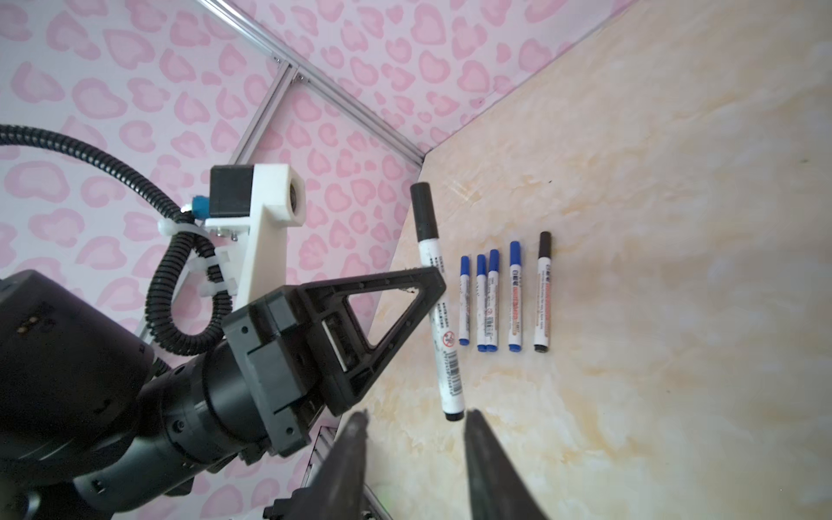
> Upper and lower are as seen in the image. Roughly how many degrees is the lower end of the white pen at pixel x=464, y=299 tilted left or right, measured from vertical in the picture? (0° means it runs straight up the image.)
0 deg
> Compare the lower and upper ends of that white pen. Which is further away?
Upper
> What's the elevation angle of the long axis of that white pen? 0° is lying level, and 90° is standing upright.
0 deg
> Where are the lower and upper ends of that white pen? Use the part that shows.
x=464, y=345 and x=465, y=255
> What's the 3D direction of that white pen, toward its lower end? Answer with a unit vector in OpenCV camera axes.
x=-0.10, y=0.83, z=-0.55
